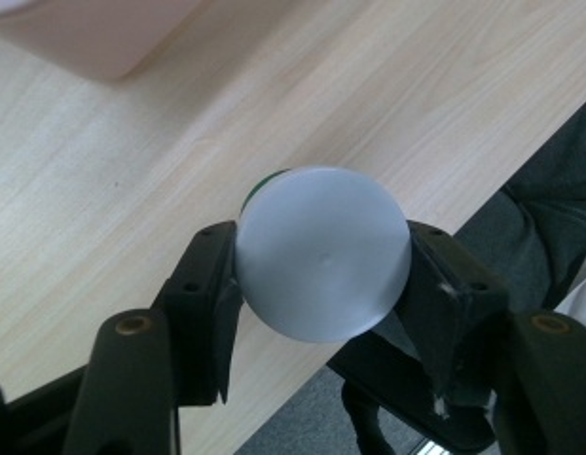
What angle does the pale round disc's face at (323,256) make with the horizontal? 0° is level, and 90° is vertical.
13 degrees.
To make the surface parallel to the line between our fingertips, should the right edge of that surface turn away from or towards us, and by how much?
Turn it towards us by 1 degree.
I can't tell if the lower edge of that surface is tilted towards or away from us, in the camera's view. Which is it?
Away from us.
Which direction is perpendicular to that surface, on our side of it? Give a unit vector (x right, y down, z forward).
x=0.06, y=0.09, z=-0.99
